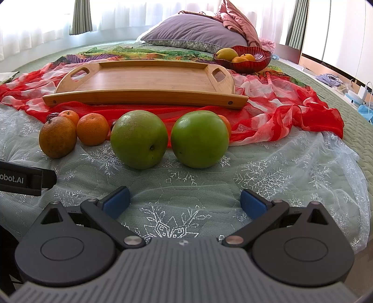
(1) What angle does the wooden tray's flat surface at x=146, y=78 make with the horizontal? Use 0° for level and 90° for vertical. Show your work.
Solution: Normal (right, down, forward): x=0.09, y=-0.77, z=-0.64
Up: x=0.07, y=-0.75, z=-0.66
Result: 2 deg
